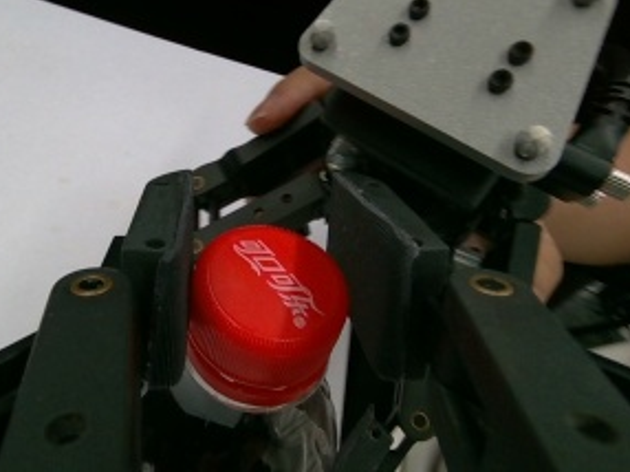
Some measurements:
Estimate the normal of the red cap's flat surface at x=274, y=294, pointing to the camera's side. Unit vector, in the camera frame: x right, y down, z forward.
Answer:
x=0.24, y=-0.64, z=-0.73
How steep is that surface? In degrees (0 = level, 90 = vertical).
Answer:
6°
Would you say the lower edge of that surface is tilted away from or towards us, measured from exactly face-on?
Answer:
towards
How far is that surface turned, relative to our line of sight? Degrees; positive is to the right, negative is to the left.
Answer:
13
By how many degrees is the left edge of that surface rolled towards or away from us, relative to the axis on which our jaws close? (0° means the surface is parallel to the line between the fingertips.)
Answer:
7° towards
